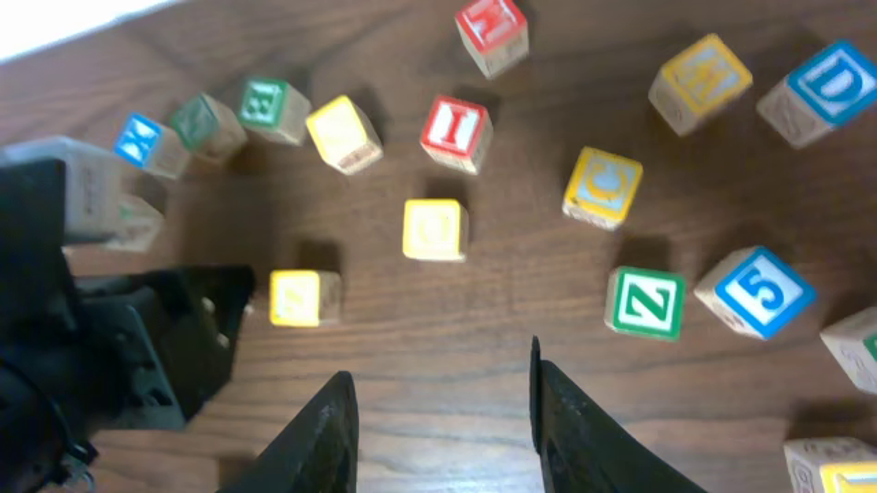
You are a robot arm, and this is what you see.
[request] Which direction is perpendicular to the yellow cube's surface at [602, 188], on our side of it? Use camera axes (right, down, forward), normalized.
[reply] x=-0.23, y=-0.06, z=-0.97
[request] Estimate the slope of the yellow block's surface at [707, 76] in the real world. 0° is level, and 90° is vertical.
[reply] 2°
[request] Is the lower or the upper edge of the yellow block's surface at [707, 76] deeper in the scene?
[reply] The upper edge
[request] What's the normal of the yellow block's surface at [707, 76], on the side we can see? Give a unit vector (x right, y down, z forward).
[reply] x=-0.25, y=-0.07, z=-0.97
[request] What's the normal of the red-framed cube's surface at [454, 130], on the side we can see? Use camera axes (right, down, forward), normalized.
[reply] x=-0.20, y=-0.11, z=-0.97
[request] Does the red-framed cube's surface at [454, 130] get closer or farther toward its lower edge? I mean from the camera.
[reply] Closer
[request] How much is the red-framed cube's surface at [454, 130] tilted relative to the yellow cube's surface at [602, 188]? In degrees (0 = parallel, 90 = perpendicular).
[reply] 3°
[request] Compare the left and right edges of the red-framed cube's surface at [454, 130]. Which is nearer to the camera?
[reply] The right edge
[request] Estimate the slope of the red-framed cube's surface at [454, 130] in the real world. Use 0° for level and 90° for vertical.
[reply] 2°
